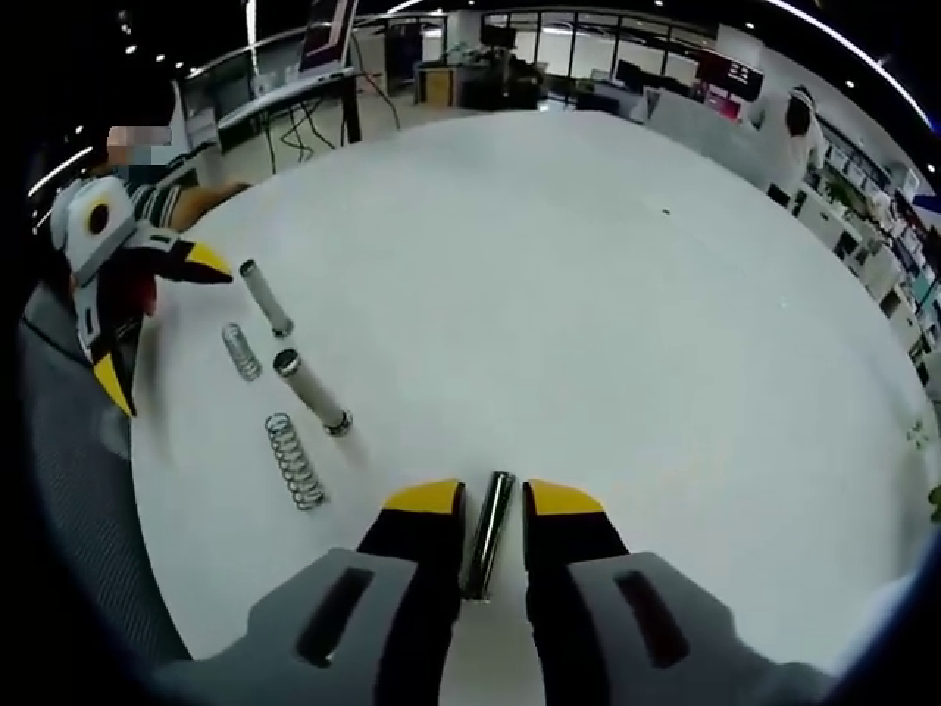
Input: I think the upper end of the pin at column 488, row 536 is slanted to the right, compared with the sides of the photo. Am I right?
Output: Yes
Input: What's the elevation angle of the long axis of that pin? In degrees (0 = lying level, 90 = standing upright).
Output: 2°
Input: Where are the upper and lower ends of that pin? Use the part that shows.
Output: column 502, row 471 and column 473, row 600
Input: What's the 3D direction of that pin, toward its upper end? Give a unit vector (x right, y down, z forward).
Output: (0.23, -0.81, 0.54)
